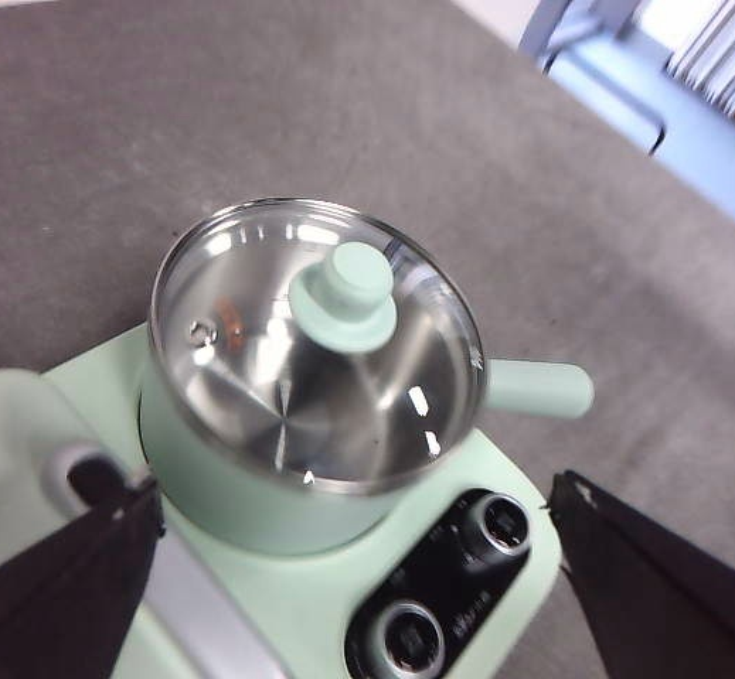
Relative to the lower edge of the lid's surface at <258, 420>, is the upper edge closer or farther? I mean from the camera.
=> Farther
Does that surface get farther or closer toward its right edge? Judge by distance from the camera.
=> Farther
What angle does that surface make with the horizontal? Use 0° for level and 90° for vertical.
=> 2°
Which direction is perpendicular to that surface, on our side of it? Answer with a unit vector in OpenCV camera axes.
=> (0.36, -0.55, -0.76)
